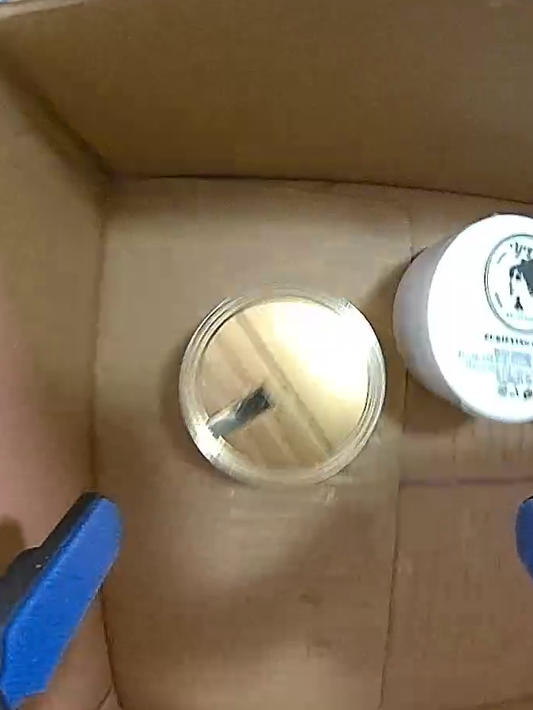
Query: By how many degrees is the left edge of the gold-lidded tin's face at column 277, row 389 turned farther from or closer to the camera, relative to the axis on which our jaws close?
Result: closer by 4°
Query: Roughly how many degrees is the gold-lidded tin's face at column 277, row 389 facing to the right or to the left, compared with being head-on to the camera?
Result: 0°
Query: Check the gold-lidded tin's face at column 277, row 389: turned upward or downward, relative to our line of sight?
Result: down
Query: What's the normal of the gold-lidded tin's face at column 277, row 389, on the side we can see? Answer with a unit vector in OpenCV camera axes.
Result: x=-0.03, y=0.08, z=-1.00
